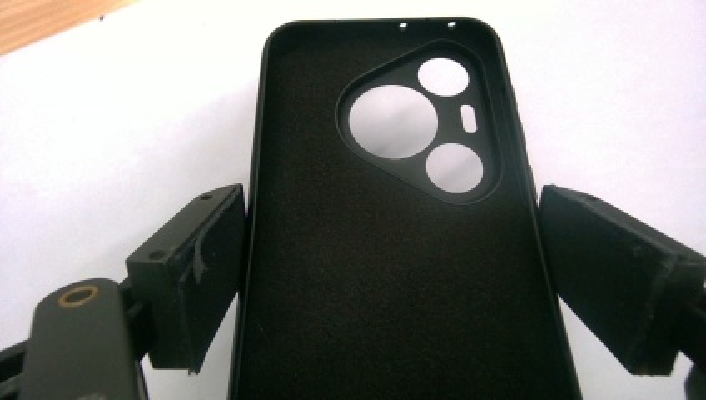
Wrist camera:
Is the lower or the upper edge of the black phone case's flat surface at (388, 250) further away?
the upper edge
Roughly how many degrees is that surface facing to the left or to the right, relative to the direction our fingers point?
1 deg to the left
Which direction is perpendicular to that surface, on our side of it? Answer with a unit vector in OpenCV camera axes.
x=-0.01, y=-0.38, z=-0.93
